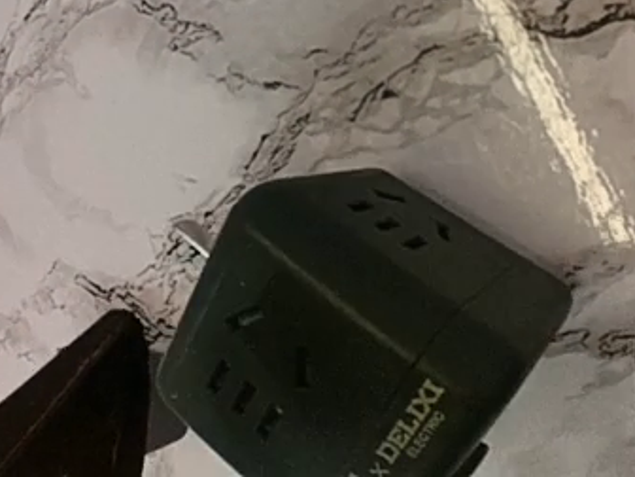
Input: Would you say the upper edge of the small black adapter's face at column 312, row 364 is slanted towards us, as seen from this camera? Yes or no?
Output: yes
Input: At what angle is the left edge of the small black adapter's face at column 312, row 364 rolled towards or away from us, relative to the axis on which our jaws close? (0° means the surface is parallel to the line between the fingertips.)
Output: away by 28 degrees
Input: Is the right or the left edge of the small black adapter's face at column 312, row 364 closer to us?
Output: right
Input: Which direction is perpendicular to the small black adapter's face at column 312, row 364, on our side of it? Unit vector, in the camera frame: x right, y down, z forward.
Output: x=-0.55, y=0.14, z=-0.82
